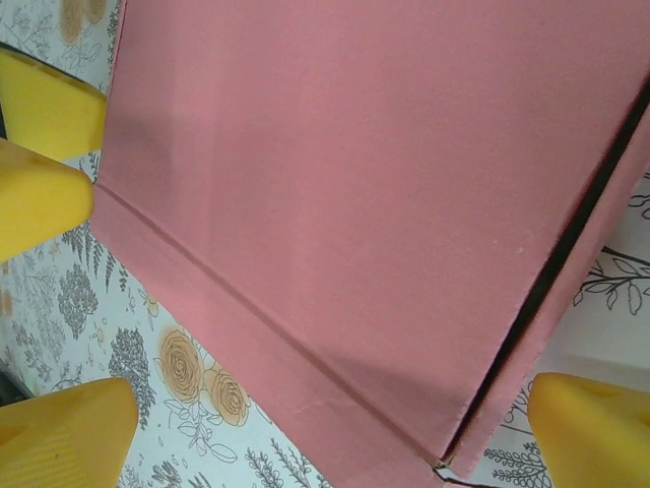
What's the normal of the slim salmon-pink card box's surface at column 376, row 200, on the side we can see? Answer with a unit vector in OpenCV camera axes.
(-0.59, 0.01, -0.80)
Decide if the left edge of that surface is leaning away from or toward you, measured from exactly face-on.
away from me
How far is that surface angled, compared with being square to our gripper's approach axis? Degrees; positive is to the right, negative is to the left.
-39
